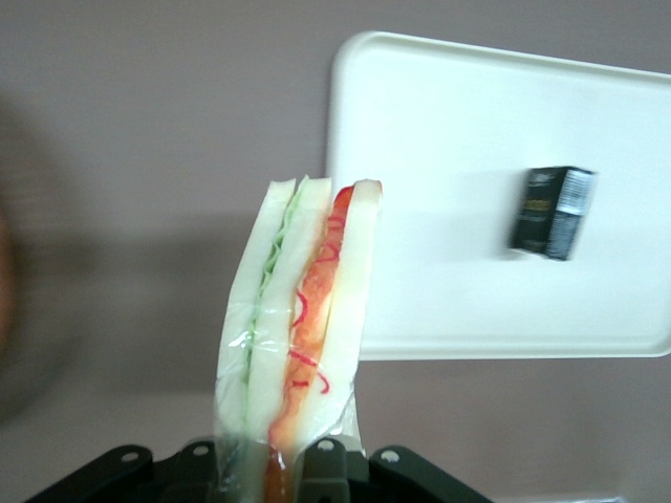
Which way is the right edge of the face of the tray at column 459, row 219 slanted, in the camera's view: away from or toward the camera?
Away.
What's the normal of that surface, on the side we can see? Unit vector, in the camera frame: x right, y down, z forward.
(0.17, 0.16, -0.97)
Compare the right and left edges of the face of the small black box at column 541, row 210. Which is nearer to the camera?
Right.
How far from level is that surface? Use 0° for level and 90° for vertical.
88°.
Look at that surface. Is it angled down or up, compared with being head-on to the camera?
Up.
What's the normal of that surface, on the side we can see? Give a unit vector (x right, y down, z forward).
(-0.96, -0.15, -0.22)
